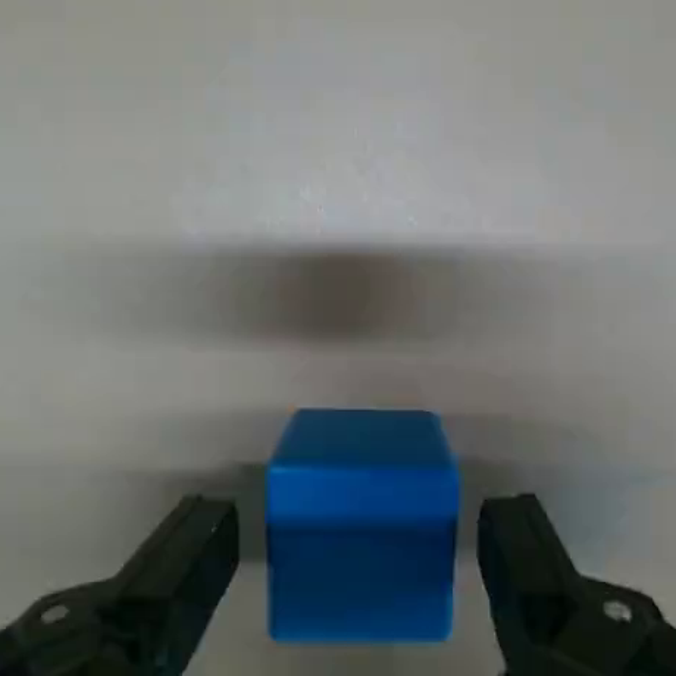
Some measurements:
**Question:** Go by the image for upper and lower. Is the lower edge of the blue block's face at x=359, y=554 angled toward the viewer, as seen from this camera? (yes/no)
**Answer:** No.

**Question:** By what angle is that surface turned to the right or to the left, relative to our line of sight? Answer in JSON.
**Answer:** {"direction": "left", "degrees": 1}

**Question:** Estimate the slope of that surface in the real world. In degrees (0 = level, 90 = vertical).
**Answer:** 1°.

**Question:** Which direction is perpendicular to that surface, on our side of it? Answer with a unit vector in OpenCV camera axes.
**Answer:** (-0.06, 0.12, -0.99)

